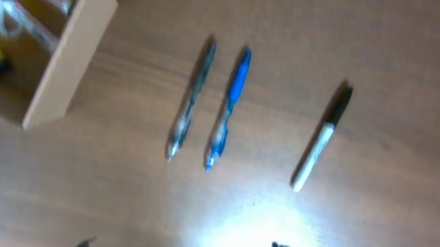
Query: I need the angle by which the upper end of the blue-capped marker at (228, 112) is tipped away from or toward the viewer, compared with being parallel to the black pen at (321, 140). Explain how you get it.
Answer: Ends: upper (249, 49); lower (207, 172)
Axis, lower to upper (right, down, forward): [0.31, -0.93, -0.17]
Other ends: upper (351, 86); lower (293, 190)
Other axis, lower to upper: [0.42, -0.90, -0.09]
Result: Toward the viewer by 5 degrees.
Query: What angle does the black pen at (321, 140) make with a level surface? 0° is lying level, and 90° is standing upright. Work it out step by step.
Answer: Ends: upper (351, 86); lower (293, 190)
Axis, lower to upper (right, down, forward): [0.42, -0.90, -0.09]
Up: [0.18, 0.15, -0.97]
Result: 1 degree.
